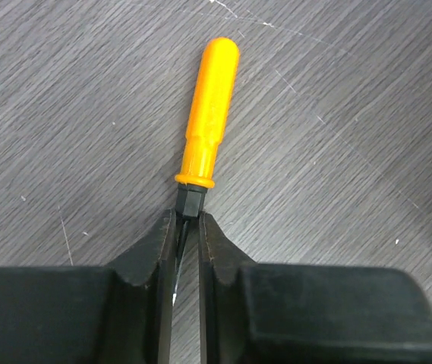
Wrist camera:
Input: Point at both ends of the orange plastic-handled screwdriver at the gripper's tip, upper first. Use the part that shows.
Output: 224,37 and 193,186
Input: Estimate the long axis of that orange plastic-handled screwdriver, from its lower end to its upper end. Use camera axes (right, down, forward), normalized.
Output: [0.20, -0.98, 0.05]
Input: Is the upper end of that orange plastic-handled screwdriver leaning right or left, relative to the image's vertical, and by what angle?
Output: 12 degrees right
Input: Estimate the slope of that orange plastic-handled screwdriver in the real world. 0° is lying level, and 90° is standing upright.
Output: 1 degree
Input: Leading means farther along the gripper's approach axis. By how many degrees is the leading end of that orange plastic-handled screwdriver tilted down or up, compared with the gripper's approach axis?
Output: 38 degrees up
